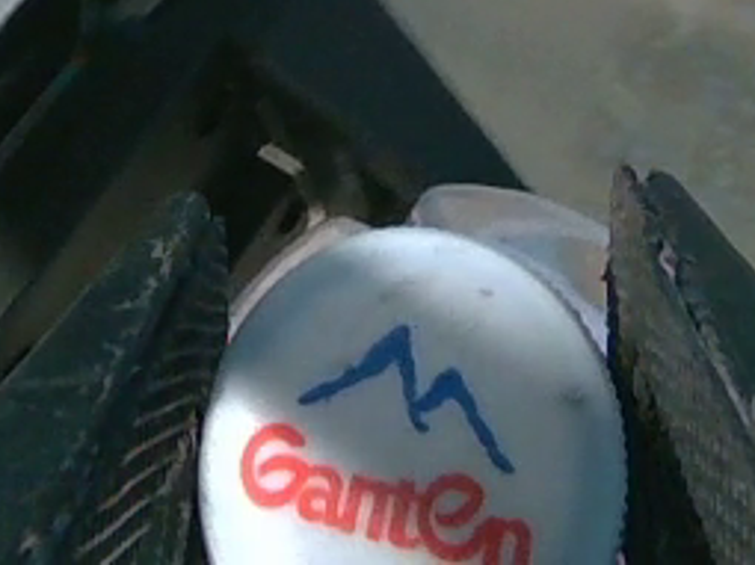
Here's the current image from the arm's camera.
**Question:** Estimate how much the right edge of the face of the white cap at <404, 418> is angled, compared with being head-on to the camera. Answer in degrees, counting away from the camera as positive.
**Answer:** -3

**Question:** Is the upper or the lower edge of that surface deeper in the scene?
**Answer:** Upper.

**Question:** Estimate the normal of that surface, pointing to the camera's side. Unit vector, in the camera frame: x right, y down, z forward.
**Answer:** x=-0.06, y=-0.29, z=-0.96

